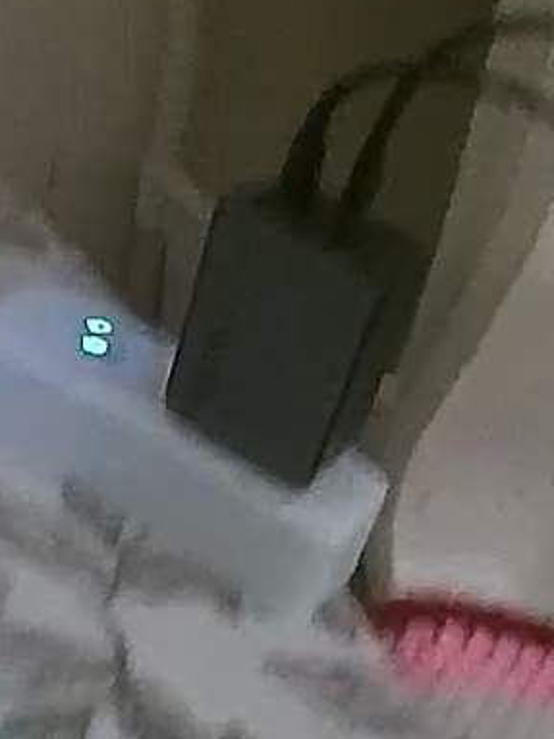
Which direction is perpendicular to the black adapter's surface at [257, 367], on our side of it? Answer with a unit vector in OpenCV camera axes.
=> x=-0.37, y=0.34, z=-0.86
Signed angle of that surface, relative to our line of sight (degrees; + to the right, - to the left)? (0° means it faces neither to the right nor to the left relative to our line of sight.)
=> -24
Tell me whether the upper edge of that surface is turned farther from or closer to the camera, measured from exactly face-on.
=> Closer
